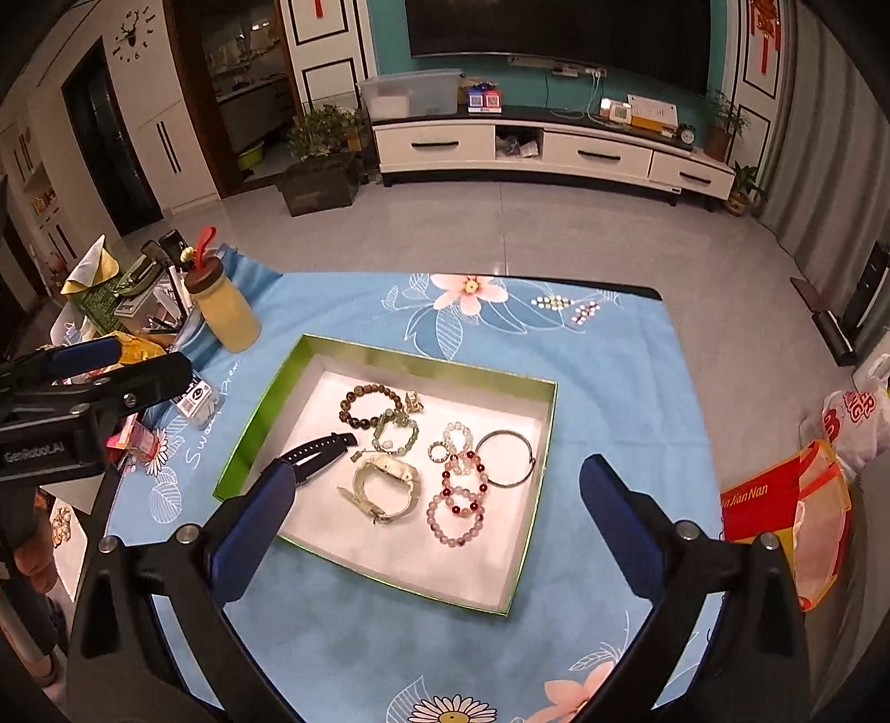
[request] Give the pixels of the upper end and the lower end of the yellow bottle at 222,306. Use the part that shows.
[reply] 197,265 and 249,346
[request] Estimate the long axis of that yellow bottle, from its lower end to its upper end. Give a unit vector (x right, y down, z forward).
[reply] [-0.09, -0.63, -0.77]
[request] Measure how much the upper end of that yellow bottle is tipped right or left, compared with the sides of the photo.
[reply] Left by 32 degrees
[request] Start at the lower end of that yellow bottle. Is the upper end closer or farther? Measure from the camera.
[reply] Closer
